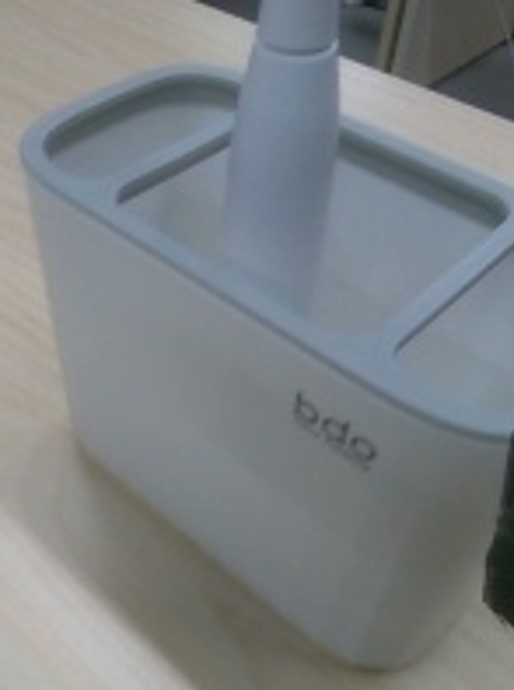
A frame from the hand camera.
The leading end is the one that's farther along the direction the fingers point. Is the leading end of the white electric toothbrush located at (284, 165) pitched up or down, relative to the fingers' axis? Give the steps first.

Ends: lower (272, 311); upper (298, 1)
Axis, upper to lower (right, down, forward): [-0.05, 0.79, 0.61]
Fingers: [-0.13, -0.21, 0.97]
Result: down

